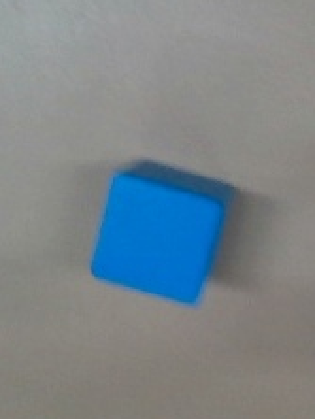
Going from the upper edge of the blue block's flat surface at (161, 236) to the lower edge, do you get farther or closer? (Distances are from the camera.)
farther
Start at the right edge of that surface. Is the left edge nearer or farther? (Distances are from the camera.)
farther
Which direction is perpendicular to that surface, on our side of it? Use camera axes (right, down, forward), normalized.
(-0.19, 0.18, -0.97)
